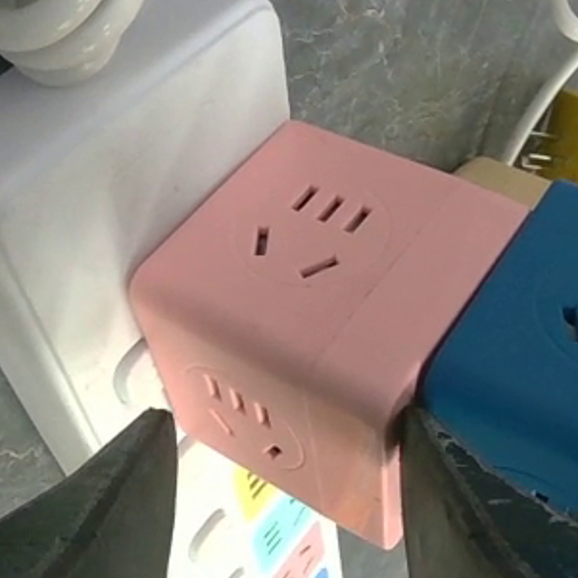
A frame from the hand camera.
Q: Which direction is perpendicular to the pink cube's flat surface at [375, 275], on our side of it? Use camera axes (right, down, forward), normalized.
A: [-0.17, -0.64, -0.75]
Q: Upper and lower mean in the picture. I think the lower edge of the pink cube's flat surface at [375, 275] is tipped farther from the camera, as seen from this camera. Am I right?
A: Nope
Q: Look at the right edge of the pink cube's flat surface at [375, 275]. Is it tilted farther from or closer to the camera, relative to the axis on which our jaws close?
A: Closer to the camera
